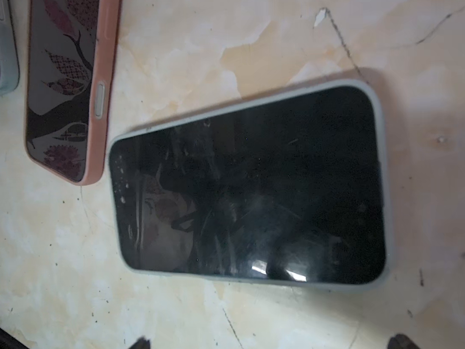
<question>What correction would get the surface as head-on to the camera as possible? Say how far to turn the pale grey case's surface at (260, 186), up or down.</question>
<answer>turn it up by 6 deg</answer>
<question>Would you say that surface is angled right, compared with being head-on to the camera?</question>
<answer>nope</answer>
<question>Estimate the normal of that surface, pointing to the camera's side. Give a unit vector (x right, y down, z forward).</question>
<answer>[-0.56, 0.06, -0.83]</answer>
